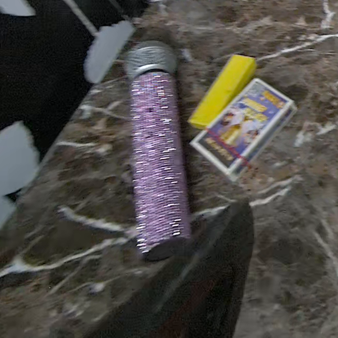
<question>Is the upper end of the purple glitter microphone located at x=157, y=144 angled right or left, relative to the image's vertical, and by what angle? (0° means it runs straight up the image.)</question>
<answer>left by 5°</answer>
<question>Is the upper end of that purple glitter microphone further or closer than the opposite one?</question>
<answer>further</answer>
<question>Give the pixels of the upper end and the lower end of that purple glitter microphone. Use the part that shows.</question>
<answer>x=148, y=41 and x=166, y=257</answer>
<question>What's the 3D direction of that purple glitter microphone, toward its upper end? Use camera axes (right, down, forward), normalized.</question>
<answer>x=-0.16, y=-0.83, z=0.54</answer>
